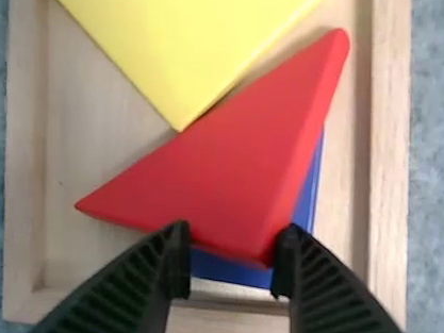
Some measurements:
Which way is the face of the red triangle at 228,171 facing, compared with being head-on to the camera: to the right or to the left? to the left
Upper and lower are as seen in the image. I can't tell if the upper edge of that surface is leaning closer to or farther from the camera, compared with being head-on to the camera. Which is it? farther from the camera
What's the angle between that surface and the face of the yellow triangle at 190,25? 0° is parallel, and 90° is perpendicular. 28 deg
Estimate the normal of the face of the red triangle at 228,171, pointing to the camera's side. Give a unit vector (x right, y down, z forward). x=-0.42, y=-0.37, z=-0.83
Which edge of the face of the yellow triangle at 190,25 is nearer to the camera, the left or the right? the right edge
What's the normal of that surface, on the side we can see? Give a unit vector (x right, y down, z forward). x=-0.20, y=0.03, z=-0.98
